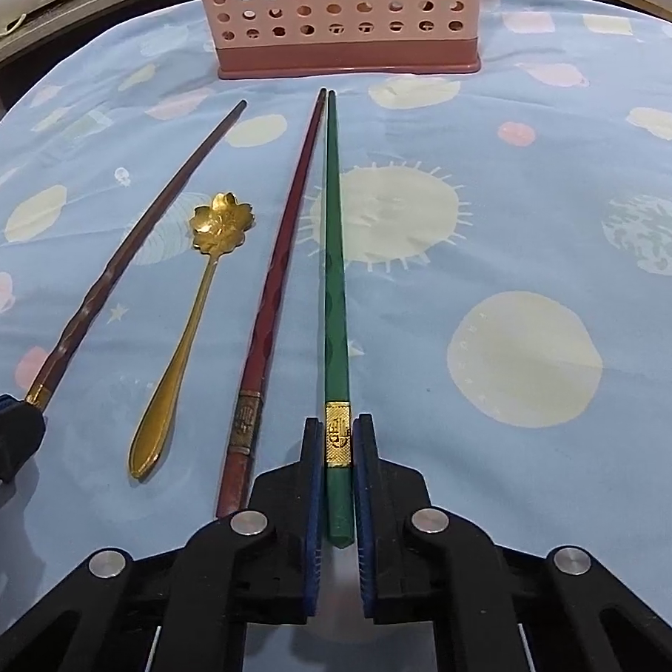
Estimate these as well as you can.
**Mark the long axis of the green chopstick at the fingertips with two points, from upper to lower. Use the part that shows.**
<330, 91> and <340, 548>

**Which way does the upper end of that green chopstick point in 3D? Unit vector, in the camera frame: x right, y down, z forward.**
(-0.02, -0.80, 0.60)

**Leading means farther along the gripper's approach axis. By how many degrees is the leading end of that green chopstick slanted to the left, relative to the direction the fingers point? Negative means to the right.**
2

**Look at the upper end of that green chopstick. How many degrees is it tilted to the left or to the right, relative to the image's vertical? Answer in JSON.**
{"direction": "left", "degrees": 1}

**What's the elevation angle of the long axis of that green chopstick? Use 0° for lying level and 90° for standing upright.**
3 deg

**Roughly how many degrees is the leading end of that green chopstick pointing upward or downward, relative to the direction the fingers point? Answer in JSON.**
{"direction": "up", "degrees": 37}

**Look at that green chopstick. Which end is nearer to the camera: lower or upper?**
the lower end

